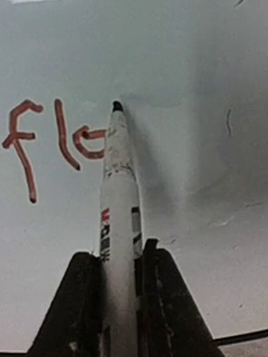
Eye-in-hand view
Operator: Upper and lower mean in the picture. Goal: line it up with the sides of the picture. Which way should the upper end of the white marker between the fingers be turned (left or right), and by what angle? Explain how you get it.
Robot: Ends: upper (x=118, y=102); lower (x=120, y=356)
Result: turn it 1 degree right
